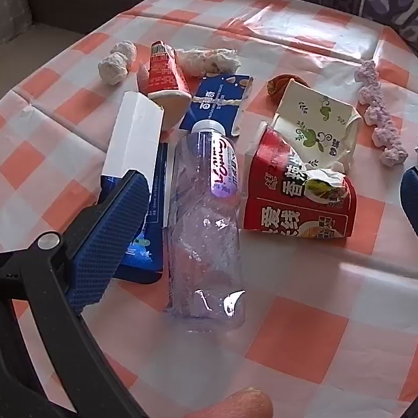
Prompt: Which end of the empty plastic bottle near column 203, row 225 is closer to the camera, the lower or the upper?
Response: the lower end

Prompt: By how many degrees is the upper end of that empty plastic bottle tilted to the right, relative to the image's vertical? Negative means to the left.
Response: -2

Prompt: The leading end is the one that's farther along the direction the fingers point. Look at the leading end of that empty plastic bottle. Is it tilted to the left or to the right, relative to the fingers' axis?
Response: to the left

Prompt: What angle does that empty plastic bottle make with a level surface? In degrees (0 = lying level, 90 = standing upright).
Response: 2°

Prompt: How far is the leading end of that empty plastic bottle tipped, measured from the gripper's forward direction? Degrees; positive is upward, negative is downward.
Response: 27

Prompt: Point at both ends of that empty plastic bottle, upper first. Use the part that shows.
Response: column 203, row 121 and column 209, row 327

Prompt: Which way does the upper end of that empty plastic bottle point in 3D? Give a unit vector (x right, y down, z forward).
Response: (-0.02, -0.90, 0.45)

